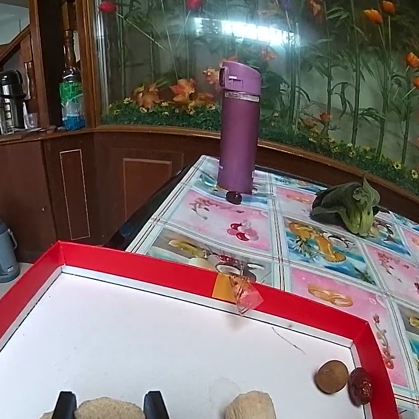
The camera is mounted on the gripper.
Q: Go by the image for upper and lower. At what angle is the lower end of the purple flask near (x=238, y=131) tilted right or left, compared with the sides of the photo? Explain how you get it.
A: Ends: lower (x=234, y=202); upper (x=238, y=61)
Result: 2 degrees left
